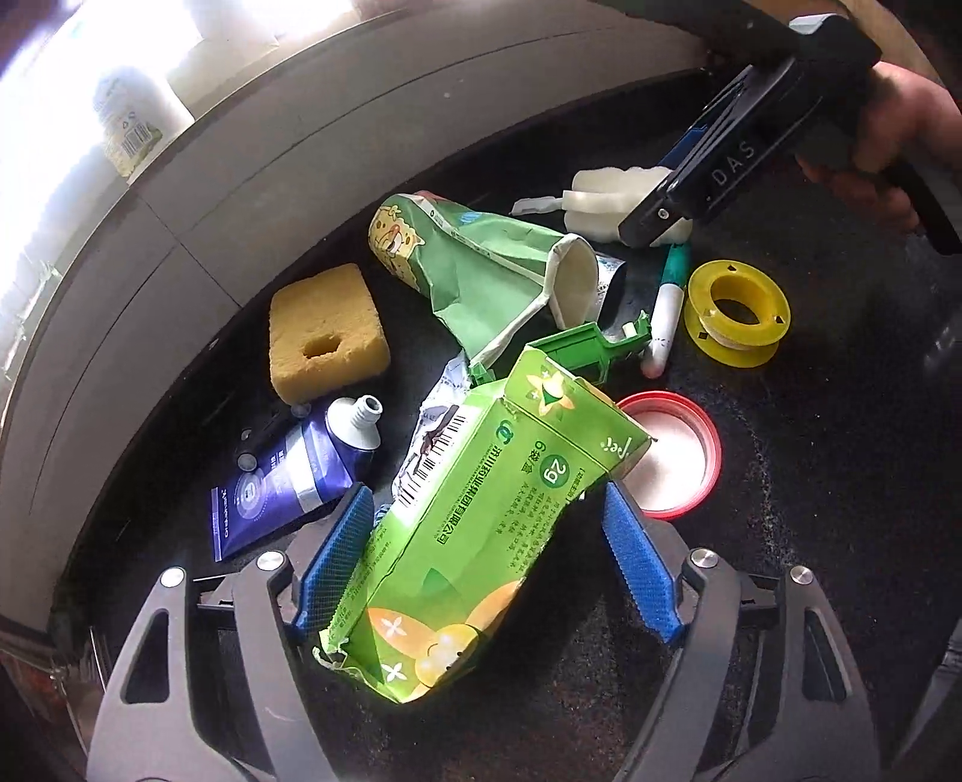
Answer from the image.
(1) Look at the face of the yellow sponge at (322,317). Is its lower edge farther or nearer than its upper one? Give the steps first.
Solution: Normal (right, down, forward): [-0.07, -0.66, -0.74]
Result: nearer
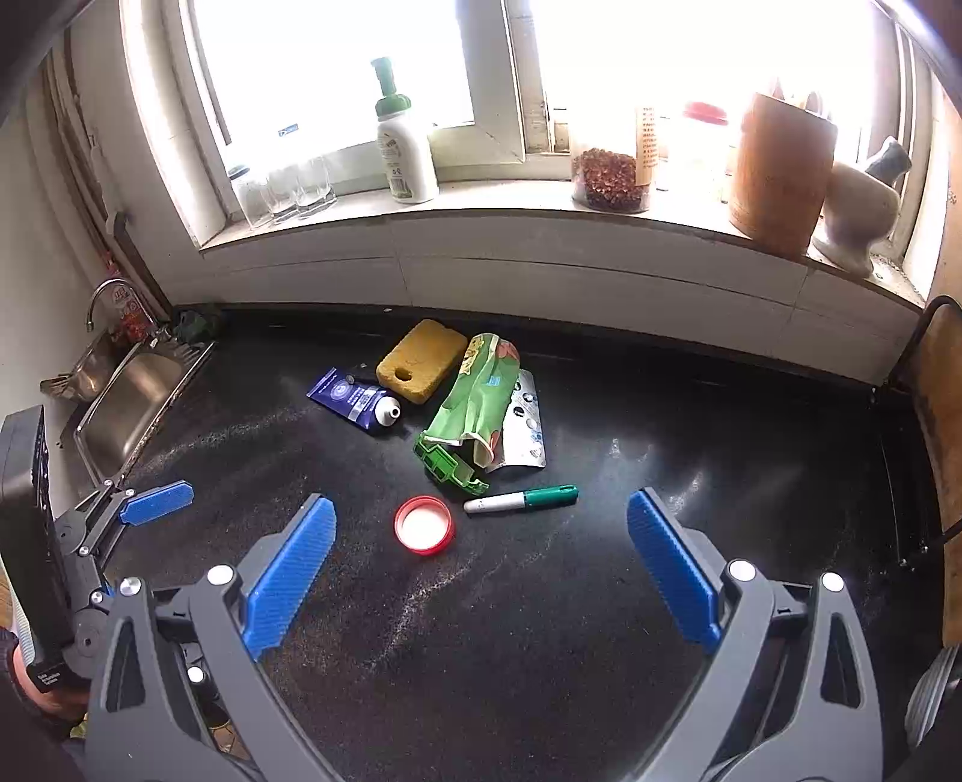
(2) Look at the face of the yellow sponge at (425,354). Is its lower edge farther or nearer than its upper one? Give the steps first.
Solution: Normal (right, down, forward): [0.16, -0.59, -0.79]
Result: nearer
